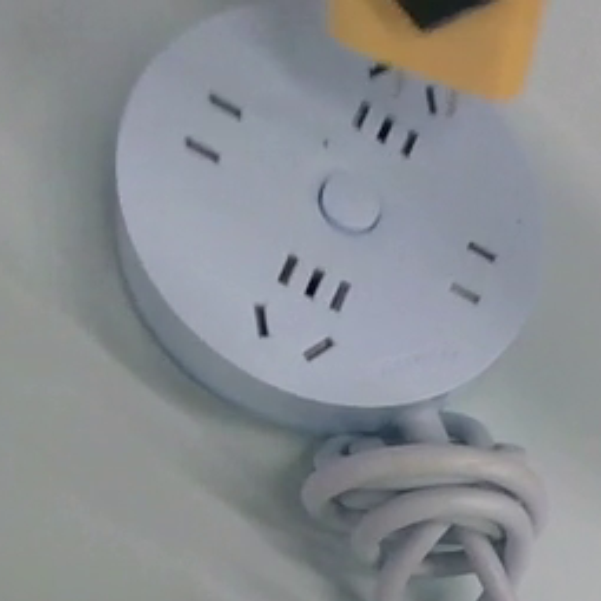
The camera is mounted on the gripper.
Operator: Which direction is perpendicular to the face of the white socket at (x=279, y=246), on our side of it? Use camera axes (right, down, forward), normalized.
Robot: (0.13, -0.33, -0.94)
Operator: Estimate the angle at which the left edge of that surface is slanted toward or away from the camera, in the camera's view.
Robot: Toward the camera by 7 deg.
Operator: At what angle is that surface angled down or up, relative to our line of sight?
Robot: Up by 22 deg.
